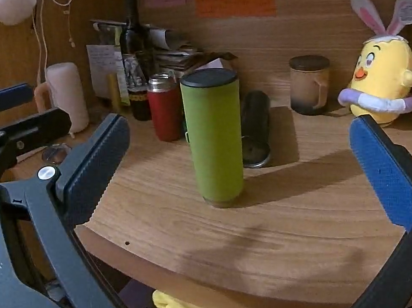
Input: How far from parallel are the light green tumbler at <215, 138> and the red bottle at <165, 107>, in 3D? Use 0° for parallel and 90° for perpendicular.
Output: 4°
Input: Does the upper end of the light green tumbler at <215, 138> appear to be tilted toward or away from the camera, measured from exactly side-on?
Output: toward
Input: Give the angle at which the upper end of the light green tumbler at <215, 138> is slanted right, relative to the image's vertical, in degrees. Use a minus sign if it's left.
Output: -6
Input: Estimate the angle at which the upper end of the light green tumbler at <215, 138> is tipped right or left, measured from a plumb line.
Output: 1° right
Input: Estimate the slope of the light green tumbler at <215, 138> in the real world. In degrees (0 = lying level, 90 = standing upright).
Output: 89°
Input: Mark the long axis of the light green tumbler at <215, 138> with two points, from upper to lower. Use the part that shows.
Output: <209, 68> and <223, 207>
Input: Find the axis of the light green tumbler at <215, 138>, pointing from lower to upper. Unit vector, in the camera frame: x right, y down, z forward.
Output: (-0.10, -0.82, -0.56)
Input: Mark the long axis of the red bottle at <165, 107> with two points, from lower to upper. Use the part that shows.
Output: <171, 141> and <161, 73>
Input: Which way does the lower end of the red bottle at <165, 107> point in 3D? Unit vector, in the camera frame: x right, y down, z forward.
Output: (0.10, 0.86, 0.50)
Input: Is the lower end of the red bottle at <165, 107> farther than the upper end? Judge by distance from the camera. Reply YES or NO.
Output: YES
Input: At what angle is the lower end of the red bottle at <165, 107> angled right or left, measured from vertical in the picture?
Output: 8° right
